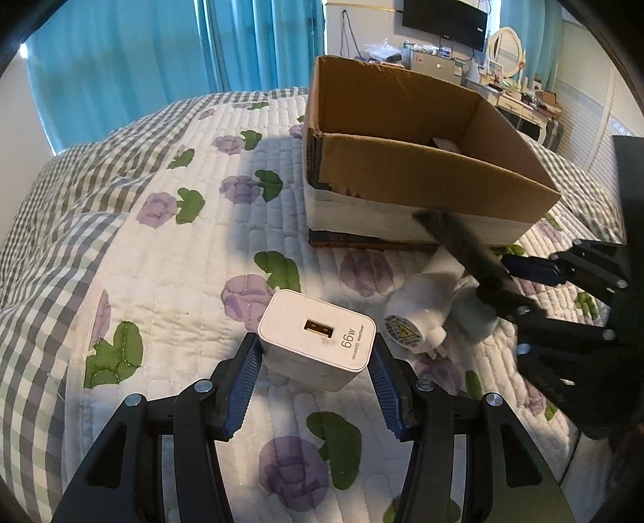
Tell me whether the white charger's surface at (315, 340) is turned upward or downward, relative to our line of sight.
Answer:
Upward
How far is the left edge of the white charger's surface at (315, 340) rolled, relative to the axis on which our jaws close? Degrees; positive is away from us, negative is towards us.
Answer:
-4
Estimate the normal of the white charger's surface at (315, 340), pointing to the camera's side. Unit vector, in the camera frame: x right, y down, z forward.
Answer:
x=0.11, y=-0.60, z=-0.79
